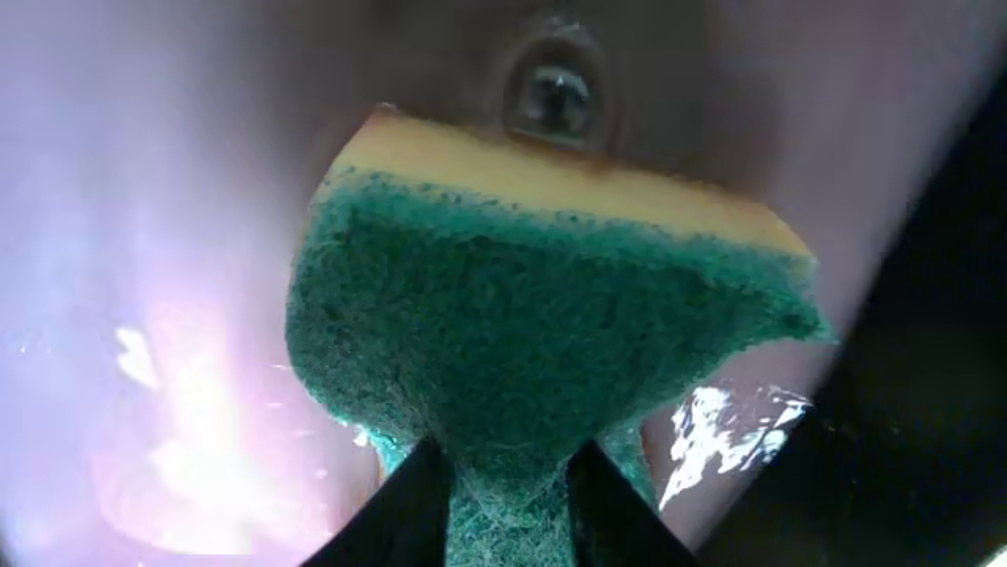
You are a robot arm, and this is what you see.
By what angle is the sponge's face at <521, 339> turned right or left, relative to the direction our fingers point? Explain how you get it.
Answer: Normal (right, down, forward): (-0.05, 0.52, -0.85)
Fingers: (0.01, -0.44, 0.90)
Result: left by 3°
